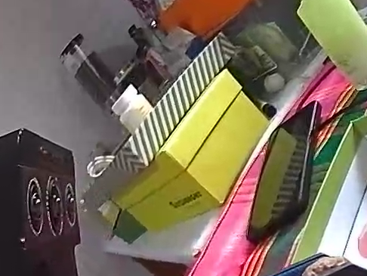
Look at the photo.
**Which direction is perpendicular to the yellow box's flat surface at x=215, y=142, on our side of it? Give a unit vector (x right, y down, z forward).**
(0.43, -0.25, -0.87)

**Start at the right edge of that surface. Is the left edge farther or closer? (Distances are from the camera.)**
Closer

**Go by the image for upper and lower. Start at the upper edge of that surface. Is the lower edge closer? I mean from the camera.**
Yes

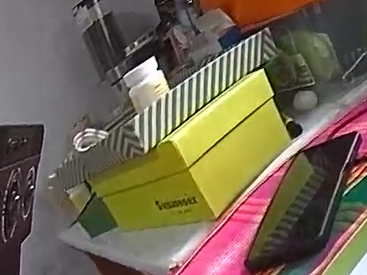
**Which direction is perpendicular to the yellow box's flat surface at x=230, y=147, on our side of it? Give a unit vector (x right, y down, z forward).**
(0.51, -0.12, -0.85)

